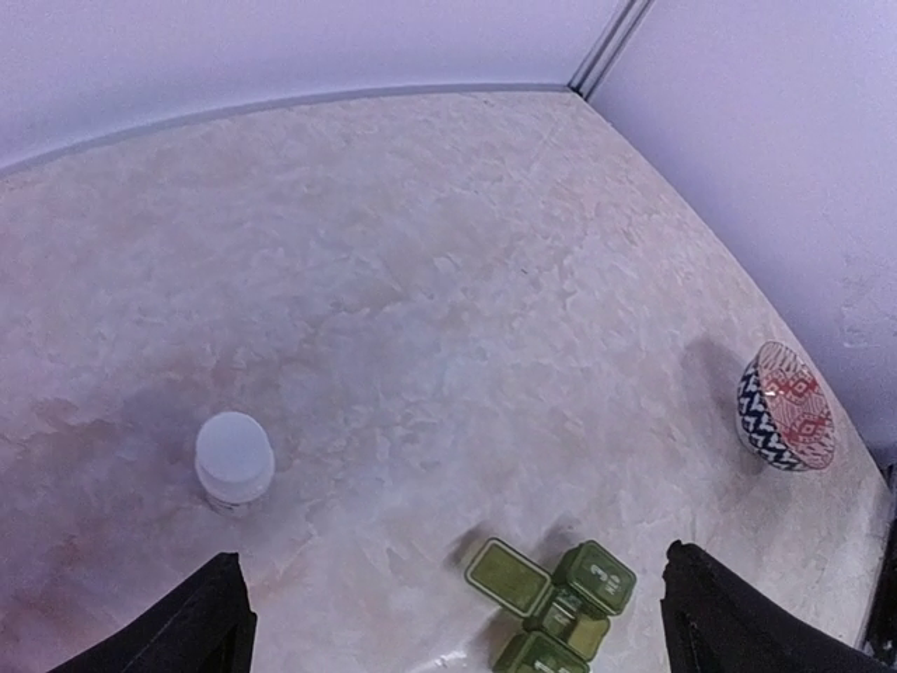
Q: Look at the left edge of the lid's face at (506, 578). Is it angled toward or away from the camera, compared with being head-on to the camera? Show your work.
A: Normal (right, down, forward): (0.28, -0.62, -0.74)
Result: toward
